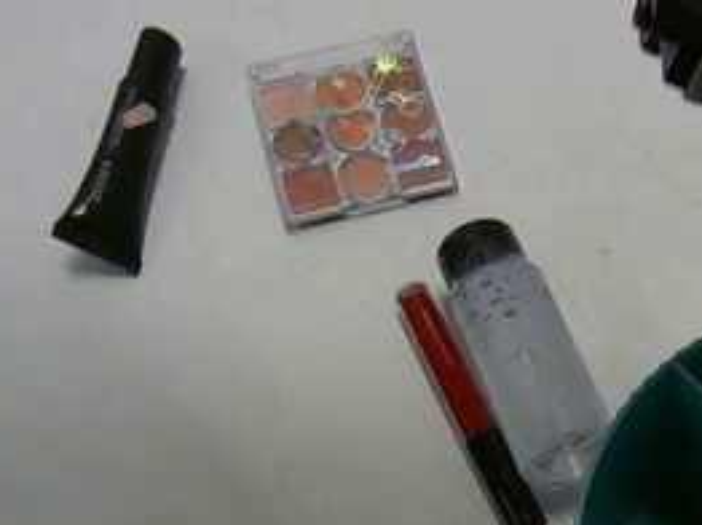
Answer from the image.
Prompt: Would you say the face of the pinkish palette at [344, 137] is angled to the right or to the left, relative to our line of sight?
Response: Left

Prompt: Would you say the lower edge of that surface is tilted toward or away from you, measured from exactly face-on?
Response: Toward

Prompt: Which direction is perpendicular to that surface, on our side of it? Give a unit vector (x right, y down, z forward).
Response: (-0.20, -0.60, -0.78)

